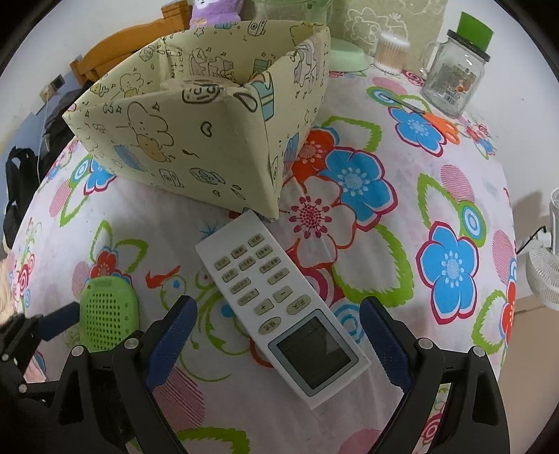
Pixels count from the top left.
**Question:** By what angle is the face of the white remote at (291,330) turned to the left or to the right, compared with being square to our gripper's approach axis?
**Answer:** 2° to the left

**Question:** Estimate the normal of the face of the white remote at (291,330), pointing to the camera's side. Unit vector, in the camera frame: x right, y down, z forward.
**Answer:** x=-0.02, y=-0.40, z=-0.92

